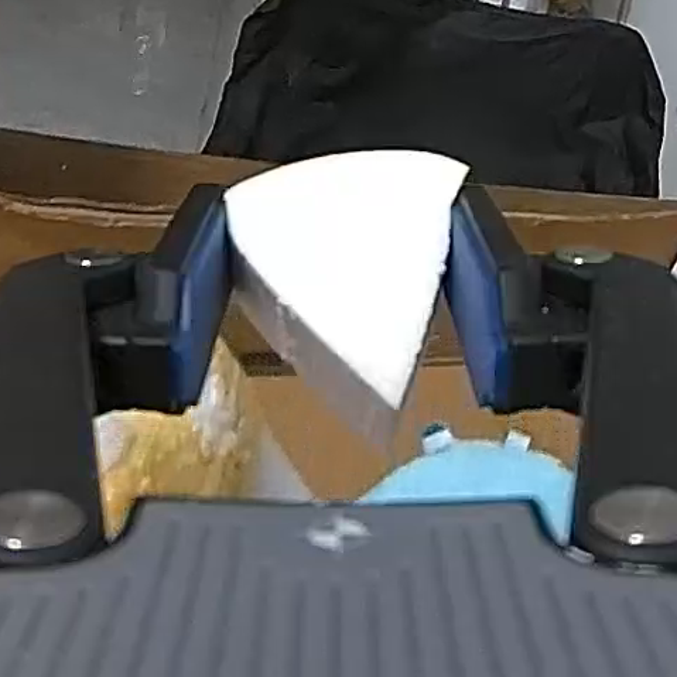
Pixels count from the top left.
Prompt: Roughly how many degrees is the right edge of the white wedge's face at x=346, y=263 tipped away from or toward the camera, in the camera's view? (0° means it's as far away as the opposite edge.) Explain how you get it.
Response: Normal (right, down, forward): [-0.08, -0.65, -0.76]
Result: toward by 6°

